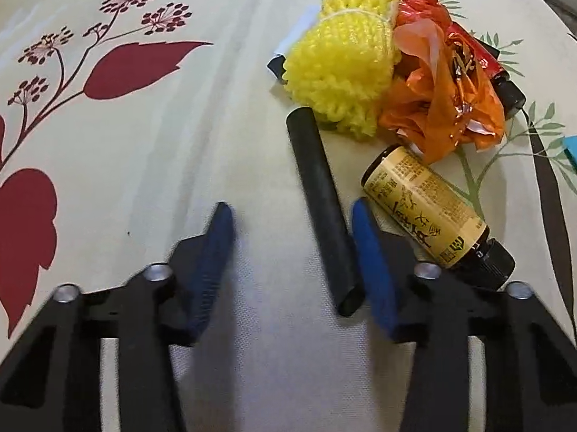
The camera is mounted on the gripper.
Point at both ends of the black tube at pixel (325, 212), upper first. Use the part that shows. (296, 108) and (353, 314)
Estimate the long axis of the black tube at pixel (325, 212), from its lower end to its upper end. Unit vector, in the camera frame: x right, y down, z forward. (-0.19, -0.89, 0.41)
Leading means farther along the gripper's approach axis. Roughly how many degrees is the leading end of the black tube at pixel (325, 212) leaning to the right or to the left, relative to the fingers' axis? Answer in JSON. {"direction": "left", "degrees": 13}
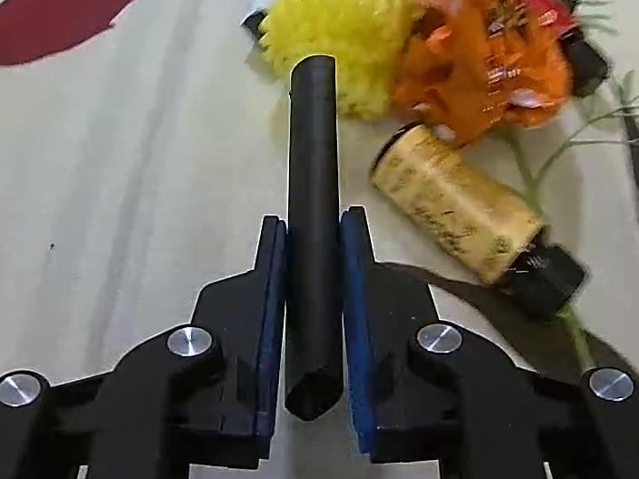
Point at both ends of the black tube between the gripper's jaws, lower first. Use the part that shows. (313, 419) and (315, 55)
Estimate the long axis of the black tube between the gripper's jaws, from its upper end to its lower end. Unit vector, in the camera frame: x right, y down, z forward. (0.00, 0.87, -0.50)
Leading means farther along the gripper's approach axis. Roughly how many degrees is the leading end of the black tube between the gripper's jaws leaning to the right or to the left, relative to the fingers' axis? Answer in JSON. {"direction": "right", "degrees": 1}
